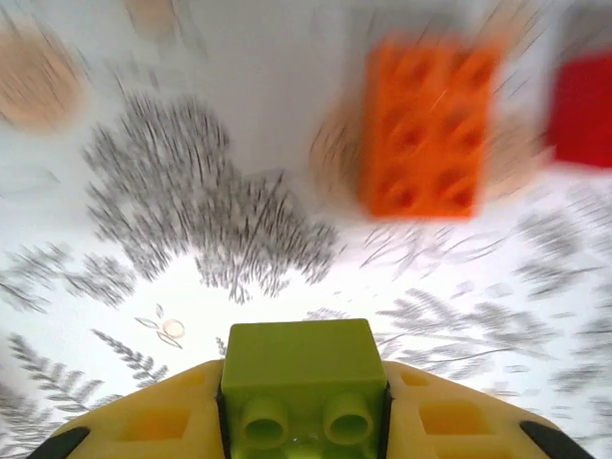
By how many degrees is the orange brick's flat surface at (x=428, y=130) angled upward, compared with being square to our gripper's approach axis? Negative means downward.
8

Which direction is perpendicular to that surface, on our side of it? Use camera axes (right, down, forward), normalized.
(0.05, 0.29, -0.96)

